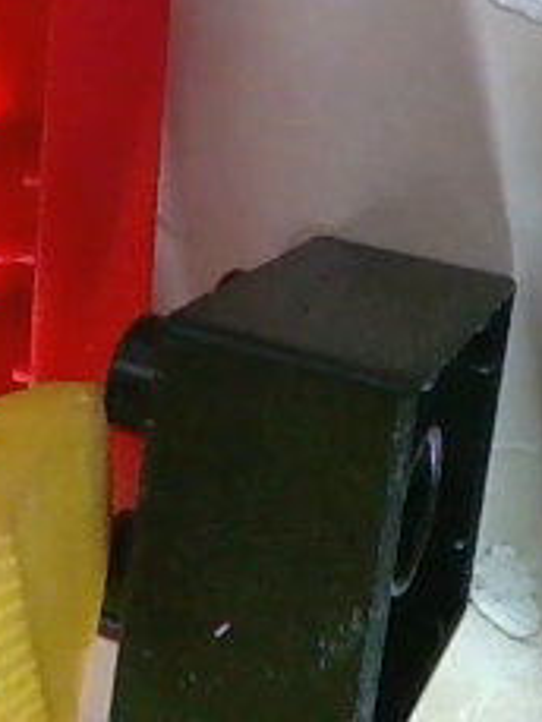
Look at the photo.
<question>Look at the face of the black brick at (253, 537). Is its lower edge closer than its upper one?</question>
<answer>No</answer>
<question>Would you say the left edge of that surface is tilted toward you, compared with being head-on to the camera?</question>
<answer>No</answer>
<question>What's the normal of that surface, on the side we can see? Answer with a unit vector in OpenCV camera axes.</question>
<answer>(-0.36, 0.25, -0.90)</answer>
